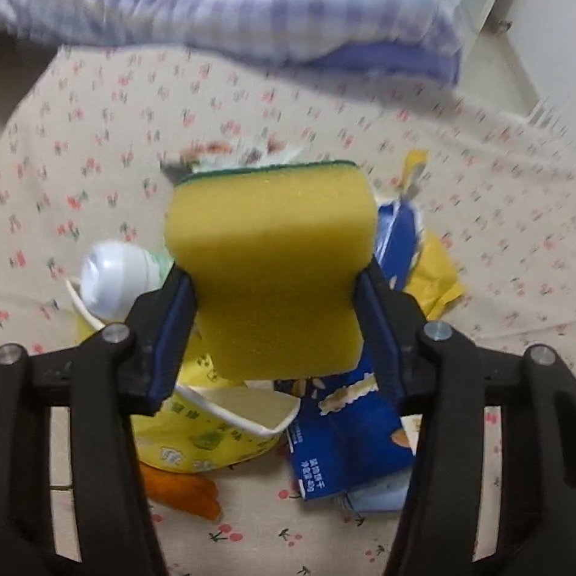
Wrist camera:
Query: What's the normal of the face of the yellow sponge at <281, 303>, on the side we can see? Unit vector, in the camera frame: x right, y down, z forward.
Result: (0.03, 0.72, -0.69)
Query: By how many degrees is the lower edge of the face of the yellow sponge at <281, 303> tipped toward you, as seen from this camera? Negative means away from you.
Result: -48
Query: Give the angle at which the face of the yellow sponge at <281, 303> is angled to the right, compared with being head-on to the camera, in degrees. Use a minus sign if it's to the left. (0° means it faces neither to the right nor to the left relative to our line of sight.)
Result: 2
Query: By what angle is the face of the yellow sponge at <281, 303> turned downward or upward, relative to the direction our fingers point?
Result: 12 degrees downward.
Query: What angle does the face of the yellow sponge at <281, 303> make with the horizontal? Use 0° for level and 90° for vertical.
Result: 69 degrees.
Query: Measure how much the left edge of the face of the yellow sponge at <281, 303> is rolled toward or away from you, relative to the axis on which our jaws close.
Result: 0 degrees.
